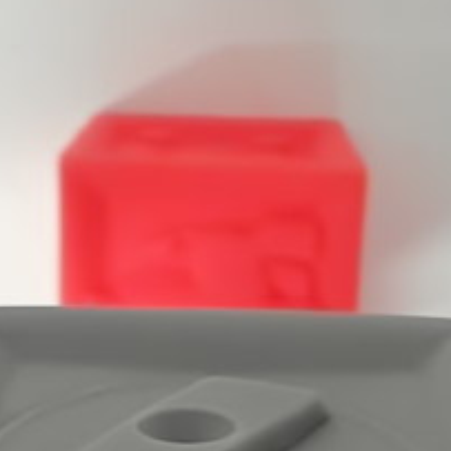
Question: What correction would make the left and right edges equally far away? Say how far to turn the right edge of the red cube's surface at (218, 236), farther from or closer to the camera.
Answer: turn it 1 degree farther from the camera

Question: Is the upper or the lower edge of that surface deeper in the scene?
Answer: lower

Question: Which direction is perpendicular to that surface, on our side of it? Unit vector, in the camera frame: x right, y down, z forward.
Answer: x=-0.01, y=0.22, z=-0.97

